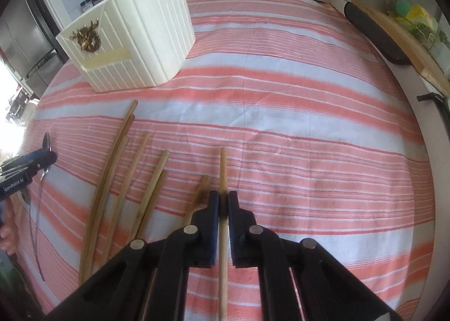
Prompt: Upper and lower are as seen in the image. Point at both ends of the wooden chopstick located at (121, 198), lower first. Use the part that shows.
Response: (103, 267) and (148, 132)

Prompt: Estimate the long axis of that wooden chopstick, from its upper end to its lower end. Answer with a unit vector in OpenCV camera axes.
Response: [-0.27, 0.91, -0.32]

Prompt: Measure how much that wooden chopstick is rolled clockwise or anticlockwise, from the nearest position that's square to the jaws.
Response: Clockwise by 20°.

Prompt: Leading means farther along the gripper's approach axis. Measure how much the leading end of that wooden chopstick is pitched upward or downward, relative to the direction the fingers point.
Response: Up by 52°.

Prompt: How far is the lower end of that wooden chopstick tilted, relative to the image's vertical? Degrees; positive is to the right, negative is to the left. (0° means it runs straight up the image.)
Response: -19

